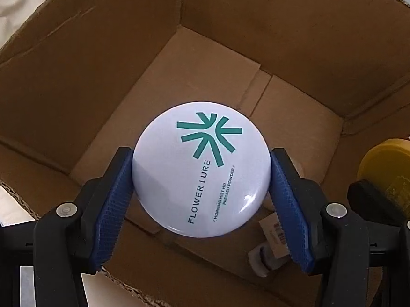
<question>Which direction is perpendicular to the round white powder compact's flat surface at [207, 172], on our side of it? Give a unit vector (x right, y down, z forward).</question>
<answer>x=0.02, y=-0.22, z=-0.97</answer>
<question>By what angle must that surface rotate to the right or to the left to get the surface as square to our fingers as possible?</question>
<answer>turn it right by 1 degree</answer>
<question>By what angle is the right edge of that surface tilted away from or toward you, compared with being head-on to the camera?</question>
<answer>away by 2 degrees</answer>
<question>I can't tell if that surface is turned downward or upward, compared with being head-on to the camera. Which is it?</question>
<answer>up</answer>
